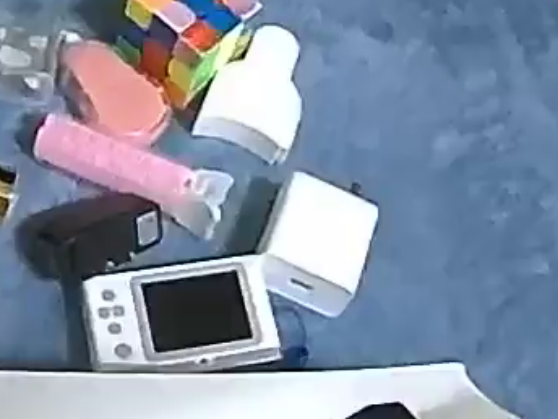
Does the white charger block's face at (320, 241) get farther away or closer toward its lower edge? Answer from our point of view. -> closer
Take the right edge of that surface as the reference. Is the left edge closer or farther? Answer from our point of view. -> closer
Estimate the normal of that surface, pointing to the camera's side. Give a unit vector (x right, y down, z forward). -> (0.37, -0.44, -0.82)
